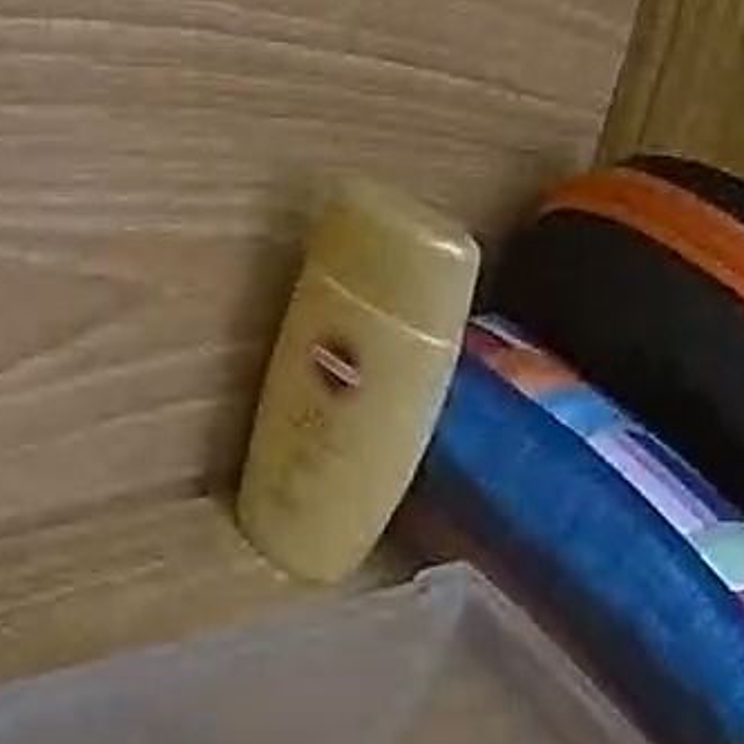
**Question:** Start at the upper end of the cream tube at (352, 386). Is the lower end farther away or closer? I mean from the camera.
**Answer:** farther away

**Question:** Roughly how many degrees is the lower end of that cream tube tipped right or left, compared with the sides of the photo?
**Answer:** left by 17°

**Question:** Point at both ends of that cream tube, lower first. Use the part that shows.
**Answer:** (288, 577) and (407, 194)

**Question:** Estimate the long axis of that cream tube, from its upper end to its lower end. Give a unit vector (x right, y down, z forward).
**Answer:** x=-0.33, y=0.88, z=0.34

